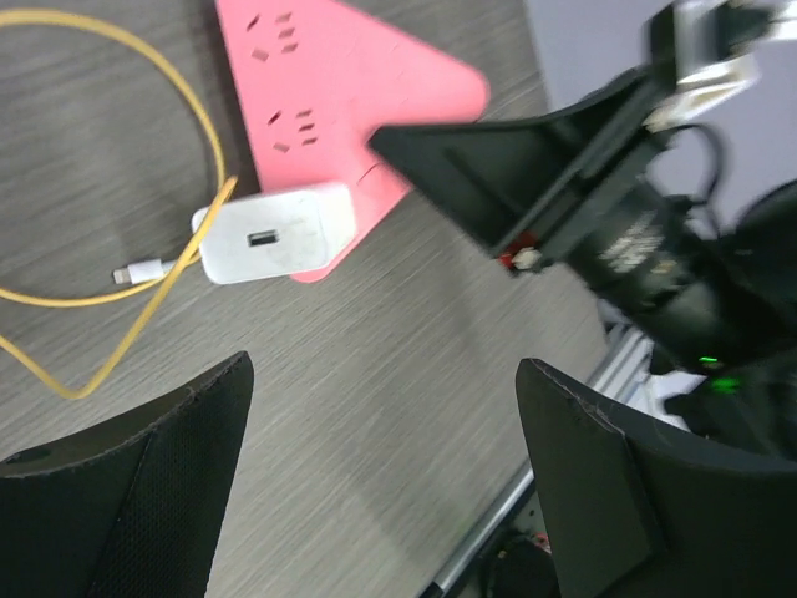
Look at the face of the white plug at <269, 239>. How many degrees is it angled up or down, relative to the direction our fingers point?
up by 36°
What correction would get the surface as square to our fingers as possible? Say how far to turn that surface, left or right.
turn it right by 8°
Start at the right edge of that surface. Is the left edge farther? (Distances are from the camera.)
yes
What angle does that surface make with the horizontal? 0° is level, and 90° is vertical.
46°
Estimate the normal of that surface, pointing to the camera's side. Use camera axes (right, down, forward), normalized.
[-0.11, 0.24, -0.97]
